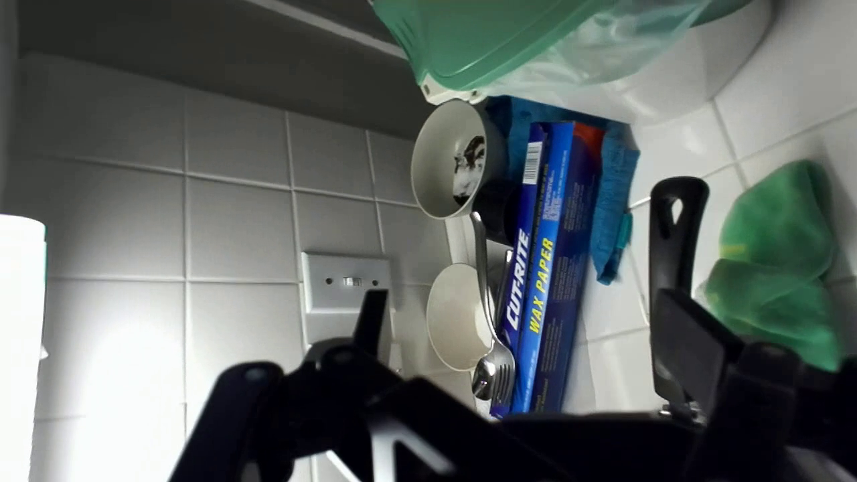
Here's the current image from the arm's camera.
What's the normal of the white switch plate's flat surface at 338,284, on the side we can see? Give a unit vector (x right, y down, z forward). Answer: [0.61, -0.33, -0.72]
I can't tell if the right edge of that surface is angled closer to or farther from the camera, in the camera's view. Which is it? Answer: Farther from the camera.
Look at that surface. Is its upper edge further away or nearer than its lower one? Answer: Further away.
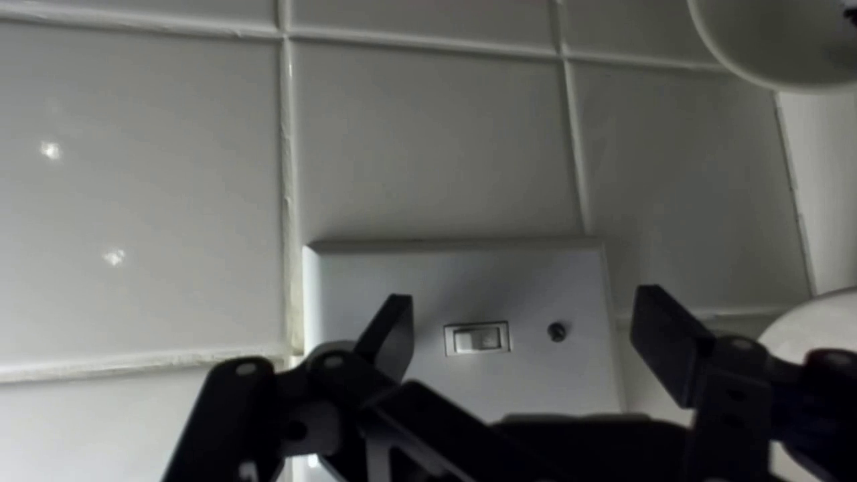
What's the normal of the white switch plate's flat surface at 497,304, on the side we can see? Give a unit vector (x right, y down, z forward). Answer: [0.28, -0.18, -0.94]
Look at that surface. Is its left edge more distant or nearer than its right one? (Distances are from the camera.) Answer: Nearer.
